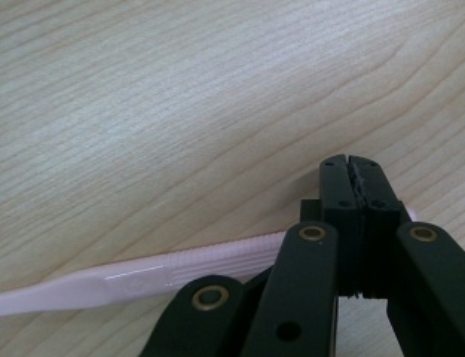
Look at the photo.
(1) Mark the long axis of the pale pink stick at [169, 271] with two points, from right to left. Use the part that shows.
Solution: [287, 246] and [0, 308]
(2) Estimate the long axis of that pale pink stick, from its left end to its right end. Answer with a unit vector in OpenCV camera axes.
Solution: [0.98, -0.18, -0.09]
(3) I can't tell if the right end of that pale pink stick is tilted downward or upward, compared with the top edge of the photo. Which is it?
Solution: up
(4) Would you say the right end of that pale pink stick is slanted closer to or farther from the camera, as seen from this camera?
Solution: closer
